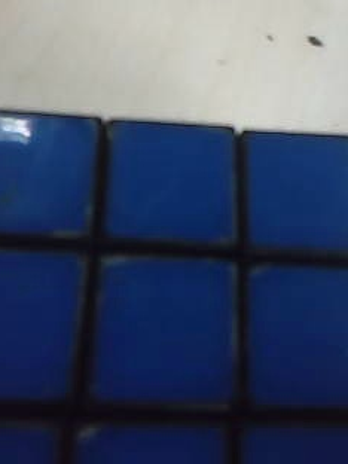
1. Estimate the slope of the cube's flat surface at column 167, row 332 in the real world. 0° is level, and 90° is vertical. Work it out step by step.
Normal (right, down, forward): x=0.10, y=-0.22, z=-0.97
Up: x=0.32, y=-0.25, z=-0.91
Result: 13°.
